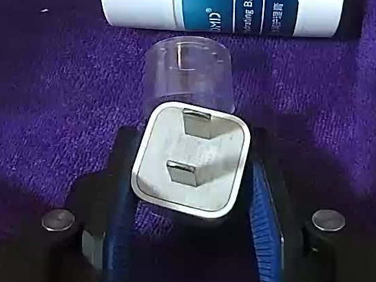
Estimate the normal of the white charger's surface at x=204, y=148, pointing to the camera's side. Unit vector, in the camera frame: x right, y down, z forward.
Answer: x=-0.05, y=-0.27, z=-0.96
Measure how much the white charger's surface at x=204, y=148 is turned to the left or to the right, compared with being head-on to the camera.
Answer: to the left by 1 degree
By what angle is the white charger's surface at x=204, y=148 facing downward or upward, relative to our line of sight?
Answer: upward by 15 degrees
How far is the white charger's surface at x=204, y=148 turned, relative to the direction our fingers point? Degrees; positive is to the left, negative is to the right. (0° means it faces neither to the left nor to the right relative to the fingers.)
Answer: 4
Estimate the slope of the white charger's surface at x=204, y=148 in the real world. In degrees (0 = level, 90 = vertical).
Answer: 1 degree
